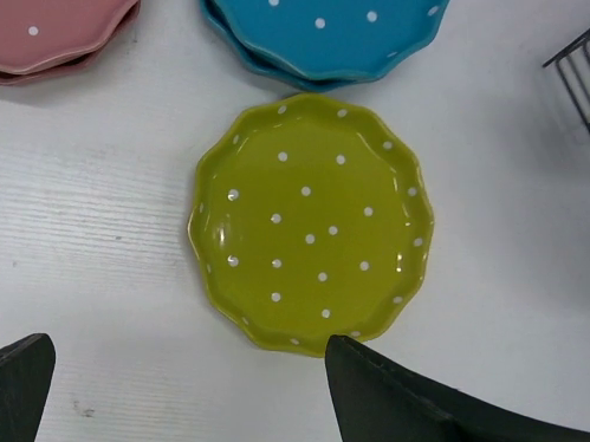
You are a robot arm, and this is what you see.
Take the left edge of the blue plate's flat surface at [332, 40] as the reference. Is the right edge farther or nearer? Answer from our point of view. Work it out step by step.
Normal (right, down, forward): [0.33, -0.24, -0.92]
Result: Farther.
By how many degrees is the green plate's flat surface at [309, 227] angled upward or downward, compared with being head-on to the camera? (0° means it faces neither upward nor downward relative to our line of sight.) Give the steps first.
Normal (right, down, forward): [0.35, -0.10, -0.93]
Result: 6 degrees upward.
